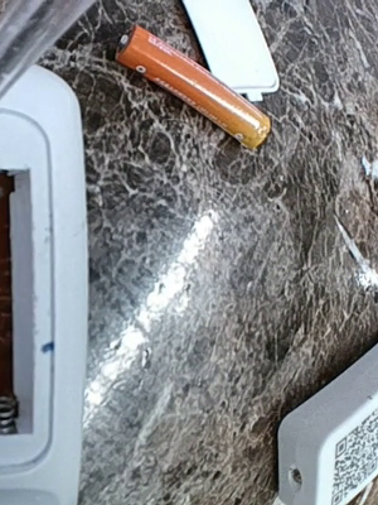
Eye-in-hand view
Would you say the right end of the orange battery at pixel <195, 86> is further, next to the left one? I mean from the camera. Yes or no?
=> Yes
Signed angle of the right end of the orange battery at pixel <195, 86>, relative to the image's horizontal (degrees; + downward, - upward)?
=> 34
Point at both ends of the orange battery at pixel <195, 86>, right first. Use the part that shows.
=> <266, 138> and <120, 41>
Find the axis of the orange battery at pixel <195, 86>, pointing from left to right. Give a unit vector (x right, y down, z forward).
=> [0.75, 0.40, 0.52]
